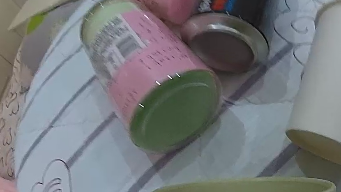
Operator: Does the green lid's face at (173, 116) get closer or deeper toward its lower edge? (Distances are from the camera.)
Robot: Deeper
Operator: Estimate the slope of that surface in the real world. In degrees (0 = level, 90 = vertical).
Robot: 88 degrees
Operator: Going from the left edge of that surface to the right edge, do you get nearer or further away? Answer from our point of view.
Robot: Further away
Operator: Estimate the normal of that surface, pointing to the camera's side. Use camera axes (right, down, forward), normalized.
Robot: (0.45, 0.60, -0.66)
